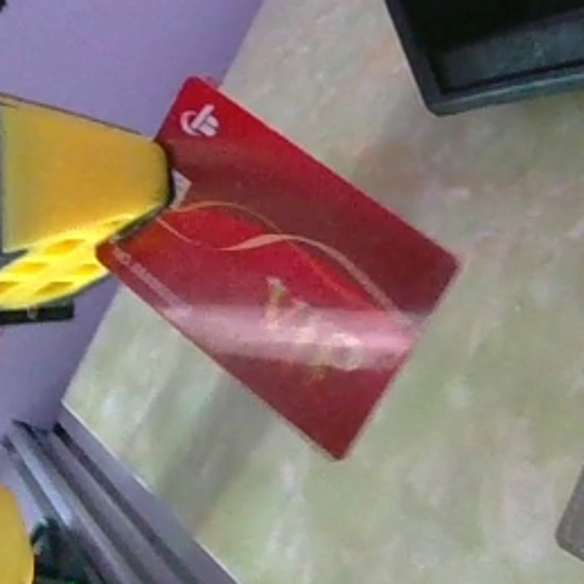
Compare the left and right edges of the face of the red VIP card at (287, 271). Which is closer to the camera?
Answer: The right edge
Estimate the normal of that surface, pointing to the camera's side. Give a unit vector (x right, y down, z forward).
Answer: x=-0.51, y=0.02, z=-0.86
